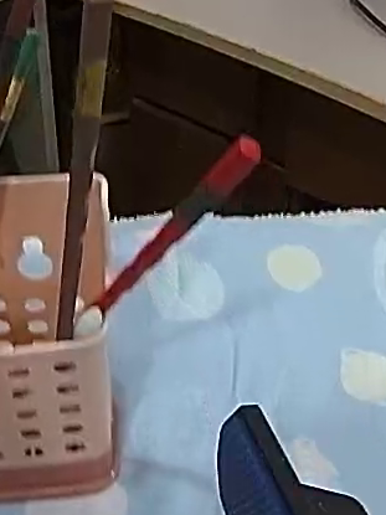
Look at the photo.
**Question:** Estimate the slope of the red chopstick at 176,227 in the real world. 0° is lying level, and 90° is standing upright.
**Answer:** 57°.

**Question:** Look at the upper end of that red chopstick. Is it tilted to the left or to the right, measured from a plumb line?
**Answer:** Right.

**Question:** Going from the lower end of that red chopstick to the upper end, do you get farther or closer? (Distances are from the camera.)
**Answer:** Closer.

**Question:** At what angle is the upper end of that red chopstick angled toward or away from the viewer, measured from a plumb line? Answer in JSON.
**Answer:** {"direction": "toward", "degrees": 16}

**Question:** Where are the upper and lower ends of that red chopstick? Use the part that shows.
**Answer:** 257,142 and 95,311

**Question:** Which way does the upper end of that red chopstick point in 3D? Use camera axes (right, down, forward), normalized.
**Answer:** (0.51, -0.48, -0.72)

